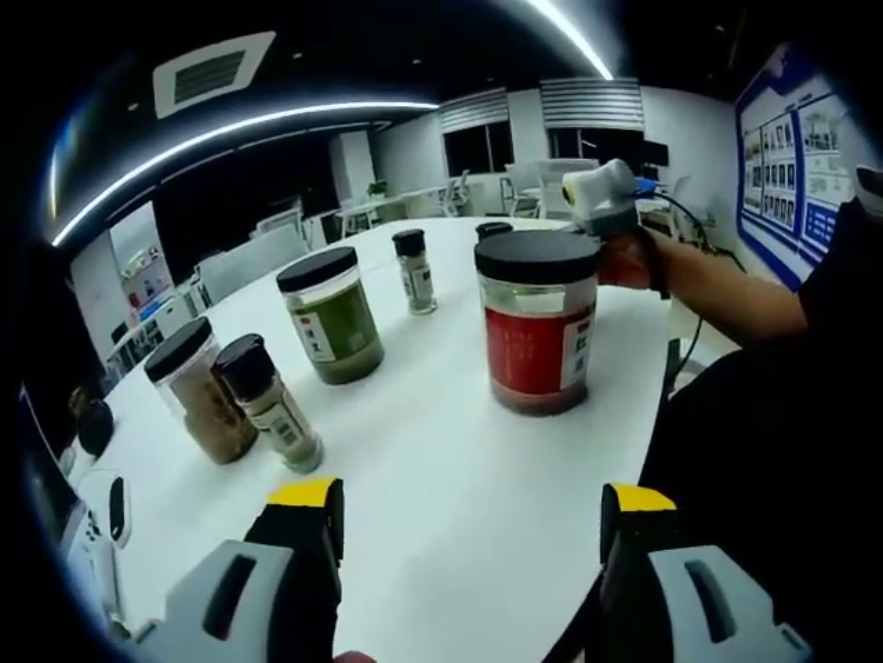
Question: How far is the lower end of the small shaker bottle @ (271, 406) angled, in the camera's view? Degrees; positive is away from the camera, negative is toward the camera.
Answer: 31

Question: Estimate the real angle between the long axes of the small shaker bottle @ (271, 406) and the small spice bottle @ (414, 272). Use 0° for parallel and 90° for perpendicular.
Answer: 2 degrees

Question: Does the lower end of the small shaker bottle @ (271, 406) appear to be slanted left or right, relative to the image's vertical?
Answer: right

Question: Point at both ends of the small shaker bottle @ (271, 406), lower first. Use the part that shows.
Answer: (316, 468) and (232, 341)

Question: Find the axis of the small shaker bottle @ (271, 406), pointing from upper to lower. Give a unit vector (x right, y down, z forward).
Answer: x=0.19, y=0.85, z=0.49

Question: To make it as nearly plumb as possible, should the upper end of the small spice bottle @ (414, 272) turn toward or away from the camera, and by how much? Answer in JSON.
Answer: {"turn": "away", "degrees": 1}

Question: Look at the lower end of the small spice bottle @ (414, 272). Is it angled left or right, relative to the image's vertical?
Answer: right

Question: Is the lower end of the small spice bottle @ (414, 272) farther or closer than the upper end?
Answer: farther

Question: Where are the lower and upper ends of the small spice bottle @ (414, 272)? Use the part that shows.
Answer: (424, 314) and (405, 230)

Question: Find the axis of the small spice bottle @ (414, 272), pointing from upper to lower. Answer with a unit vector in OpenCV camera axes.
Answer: x=0.18, y=0.84, z=0.51

